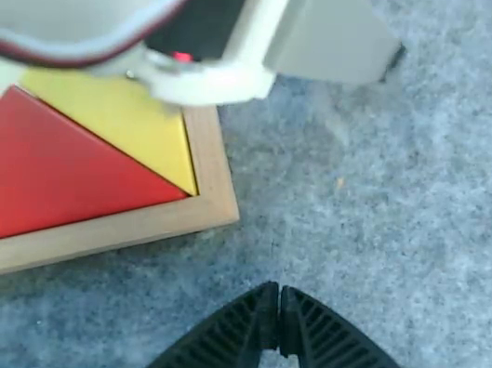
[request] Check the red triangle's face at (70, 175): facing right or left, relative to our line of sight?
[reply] Left.
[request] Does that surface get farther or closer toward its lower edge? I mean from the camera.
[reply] Closer.
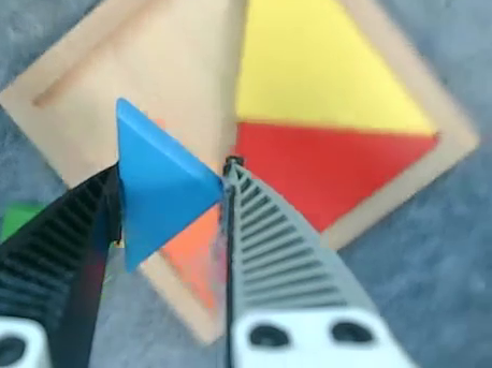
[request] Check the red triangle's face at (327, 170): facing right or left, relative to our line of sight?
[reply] Right.
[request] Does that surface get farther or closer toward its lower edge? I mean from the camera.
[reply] Farther.
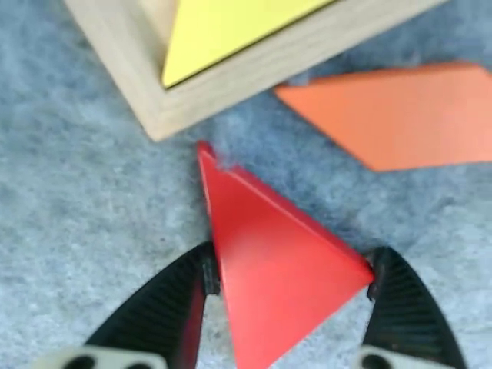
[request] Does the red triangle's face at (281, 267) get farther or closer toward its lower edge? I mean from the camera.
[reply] Farther.
